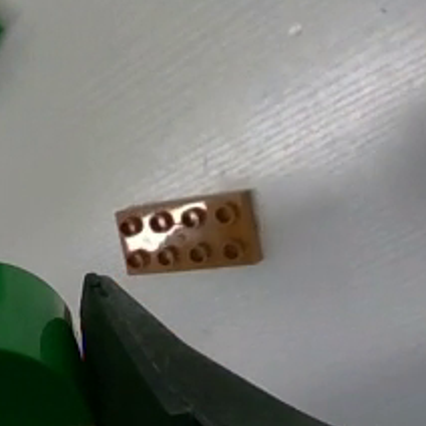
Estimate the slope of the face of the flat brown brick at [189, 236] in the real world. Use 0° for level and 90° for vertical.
1°
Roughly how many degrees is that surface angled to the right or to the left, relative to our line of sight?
26° to the left
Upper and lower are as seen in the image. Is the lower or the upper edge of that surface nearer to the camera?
the upper edge
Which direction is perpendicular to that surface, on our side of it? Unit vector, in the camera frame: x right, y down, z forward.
x=-0.40, y=0.17, z=-0.90
